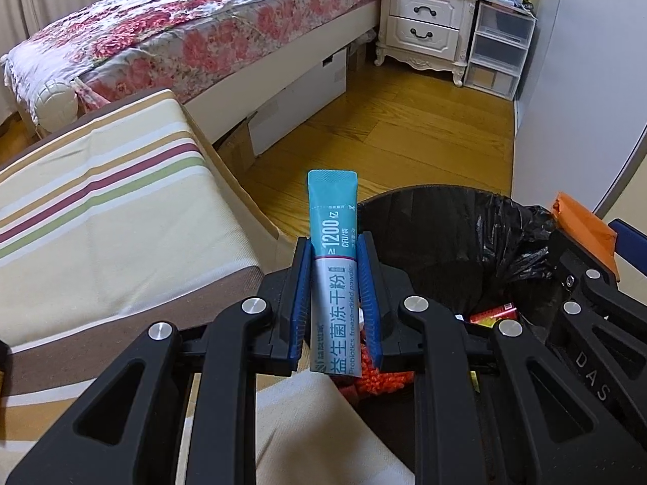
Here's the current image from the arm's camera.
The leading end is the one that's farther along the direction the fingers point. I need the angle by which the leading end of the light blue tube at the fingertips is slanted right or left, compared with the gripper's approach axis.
0°
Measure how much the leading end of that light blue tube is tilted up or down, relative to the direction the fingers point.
33° up
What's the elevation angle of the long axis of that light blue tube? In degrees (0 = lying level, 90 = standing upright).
5°
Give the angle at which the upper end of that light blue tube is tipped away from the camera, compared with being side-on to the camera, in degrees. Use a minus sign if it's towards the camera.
25
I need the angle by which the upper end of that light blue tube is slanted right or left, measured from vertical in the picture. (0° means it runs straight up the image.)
0°
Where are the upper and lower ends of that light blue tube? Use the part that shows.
(334, 169) and (334, 377)
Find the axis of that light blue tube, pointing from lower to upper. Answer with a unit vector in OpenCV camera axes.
(0.02, -0.88, 0.47)
